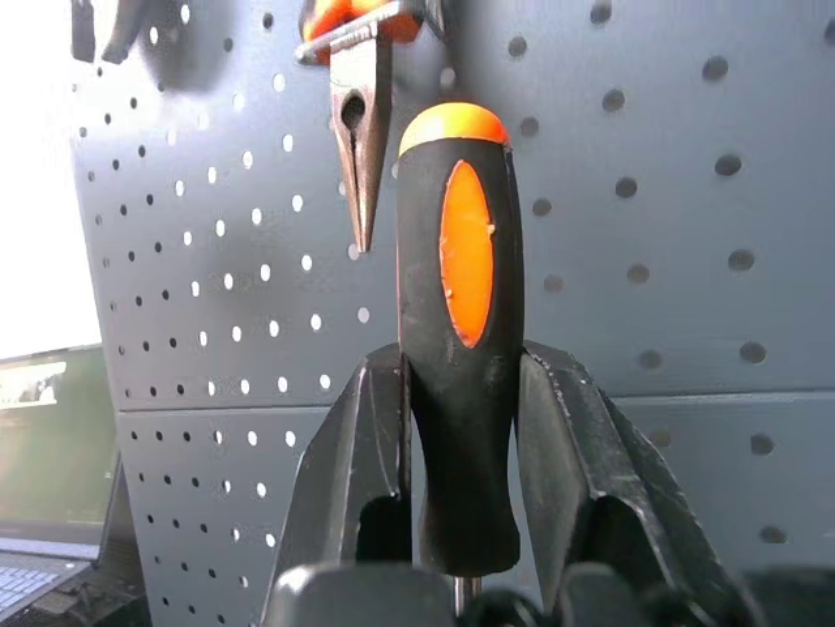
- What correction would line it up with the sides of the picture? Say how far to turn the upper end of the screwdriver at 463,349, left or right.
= Turn it right by 3 deg.
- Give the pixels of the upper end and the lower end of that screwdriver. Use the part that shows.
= 451,103 and 474,609
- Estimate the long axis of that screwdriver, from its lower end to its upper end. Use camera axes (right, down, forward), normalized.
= (-0.05, -1.00, -0.06)
